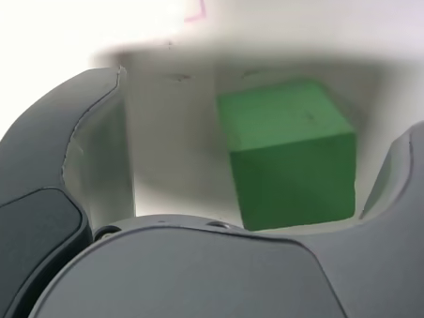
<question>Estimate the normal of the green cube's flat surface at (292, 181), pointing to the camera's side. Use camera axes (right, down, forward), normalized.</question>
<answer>x=0.12, y=0.51, z=-0.85</answer>
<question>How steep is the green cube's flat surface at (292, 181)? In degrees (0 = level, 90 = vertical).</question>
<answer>8 deg</answer>
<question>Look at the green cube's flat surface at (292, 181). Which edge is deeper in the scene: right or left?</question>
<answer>right</answer>
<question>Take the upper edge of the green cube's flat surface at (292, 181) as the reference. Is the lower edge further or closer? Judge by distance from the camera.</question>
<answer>further</answer>
